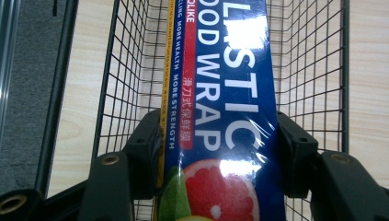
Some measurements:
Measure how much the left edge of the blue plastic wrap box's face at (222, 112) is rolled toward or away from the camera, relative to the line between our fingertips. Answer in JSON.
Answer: {"direction": "toward", "degrees": 2}
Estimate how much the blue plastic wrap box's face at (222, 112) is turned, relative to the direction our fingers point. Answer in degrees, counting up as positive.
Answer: 35
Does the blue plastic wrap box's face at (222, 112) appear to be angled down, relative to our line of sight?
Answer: No.
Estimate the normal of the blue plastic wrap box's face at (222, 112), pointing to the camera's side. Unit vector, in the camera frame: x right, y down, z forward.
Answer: x=0.03, y=-0.29, z=-0.96
